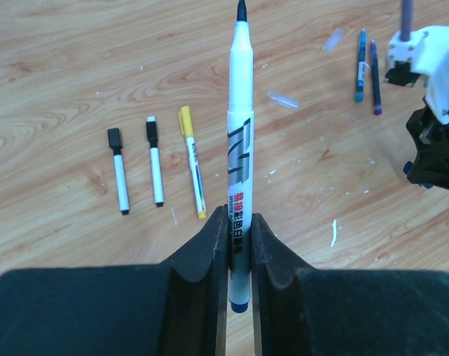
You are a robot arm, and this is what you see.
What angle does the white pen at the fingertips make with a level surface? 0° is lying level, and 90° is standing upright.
34°
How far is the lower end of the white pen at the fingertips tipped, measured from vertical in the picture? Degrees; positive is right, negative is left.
0
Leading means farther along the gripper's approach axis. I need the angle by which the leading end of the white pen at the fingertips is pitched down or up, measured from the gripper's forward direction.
up by 61°
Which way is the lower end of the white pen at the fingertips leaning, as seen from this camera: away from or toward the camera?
away
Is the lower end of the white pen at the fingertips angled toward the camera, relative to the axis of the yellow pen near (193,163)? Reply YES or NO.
NO
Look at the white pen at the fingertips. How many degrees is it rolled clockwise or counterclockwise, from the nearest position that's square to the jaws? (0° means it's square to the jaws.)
counterclockwise by 1°
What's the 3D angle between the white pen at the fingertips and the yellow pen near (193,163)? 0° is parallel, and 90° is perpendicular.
36°
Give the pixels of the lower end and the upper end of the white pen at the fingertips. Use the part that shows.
(240,312) and (240,0)
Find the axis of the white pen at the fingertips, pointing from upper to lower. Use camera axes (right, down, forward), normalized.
x=0.02, y=0.94, z=0.35
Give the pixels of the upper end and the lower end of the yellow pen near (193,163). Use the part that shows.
(183,106) and (203,218)
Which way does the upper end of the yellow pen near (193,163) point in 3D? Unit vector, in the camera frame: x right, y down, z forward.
x=-0.19, y=-0.95, z=0.23
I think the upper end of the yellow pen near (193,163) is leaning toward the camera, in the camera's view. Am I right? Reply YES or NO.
NO
